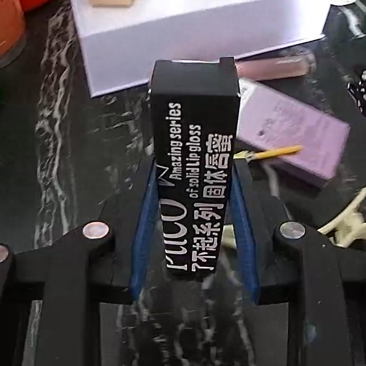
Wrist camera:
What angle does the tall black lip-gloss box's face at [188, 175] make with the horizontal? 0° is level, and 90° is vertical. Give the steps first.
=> Normal (right, down, forward): (-0.08, 0.77, -0.64)
Up: (0.00, -0.42, -0.91)
Result: 75°.
